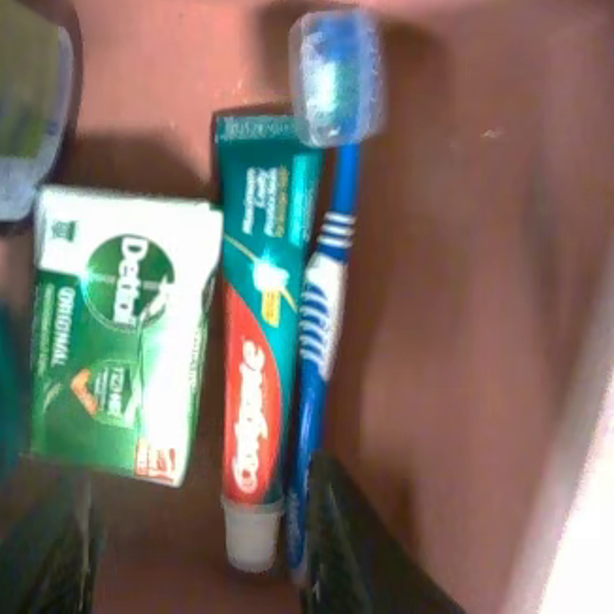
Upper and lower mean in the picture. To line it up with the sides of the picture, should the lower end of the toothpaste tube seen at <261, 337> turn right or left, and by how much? turn it right by 3°
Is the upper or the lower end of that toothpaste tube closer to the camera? upper
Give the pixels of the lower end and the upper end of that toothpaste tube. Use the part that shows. <249, 571> and <271, 117>
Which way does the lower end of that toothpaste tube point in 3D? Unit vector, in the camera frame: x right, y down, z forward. [-0.06, 0.99, 0.14]
